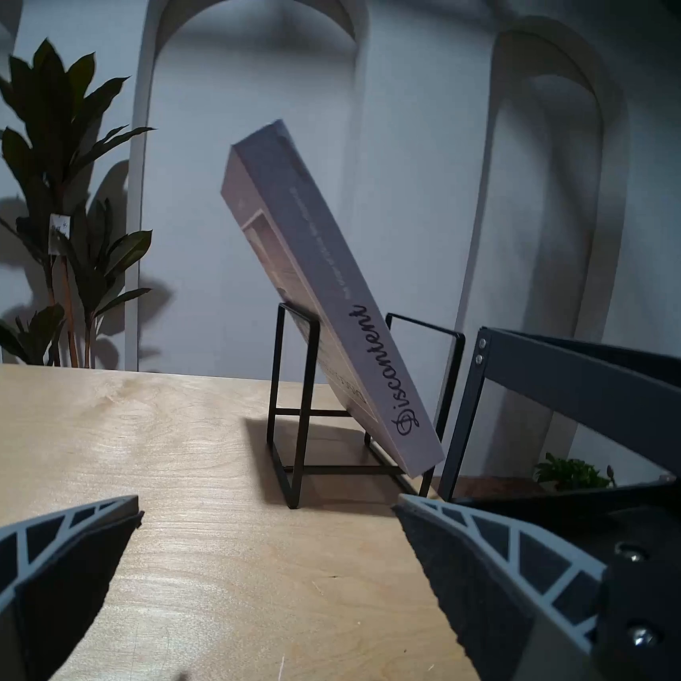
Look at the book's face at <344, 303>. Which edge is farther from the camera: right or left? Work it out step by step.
Normal (right, down, forward): (0.28, 0.21, -0.94)
Result: the right edge
